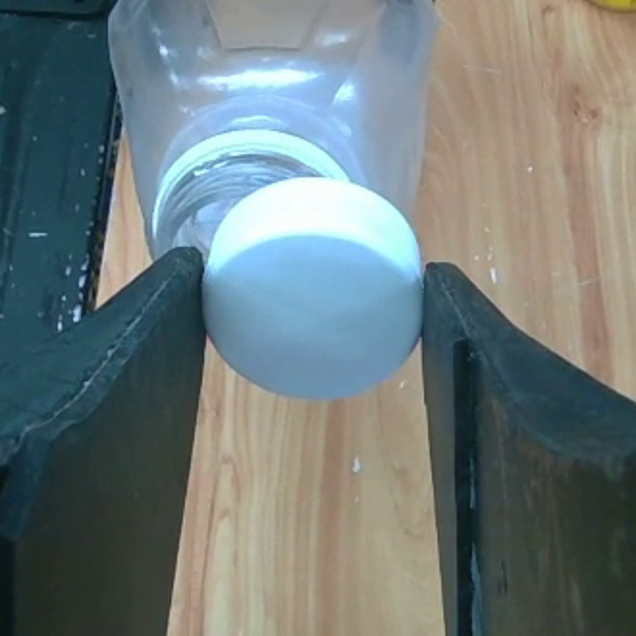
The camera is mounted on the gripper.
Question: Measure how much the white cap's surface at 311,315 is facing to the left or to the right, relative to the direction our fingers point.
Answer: 1° to the right

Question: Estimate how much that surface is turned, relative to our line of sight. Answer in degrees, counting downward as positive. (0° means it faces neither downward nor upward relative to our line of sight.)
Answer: 35

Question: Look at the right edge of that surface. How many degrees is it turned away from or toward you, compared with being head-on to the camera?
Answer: 2° toward me

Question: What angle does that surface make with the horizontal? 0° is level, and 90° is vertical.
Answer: 50°

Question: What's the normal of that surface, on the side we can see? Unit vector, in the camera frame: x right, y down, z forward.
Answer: x=-0.02, y=0.57, z=-0.82

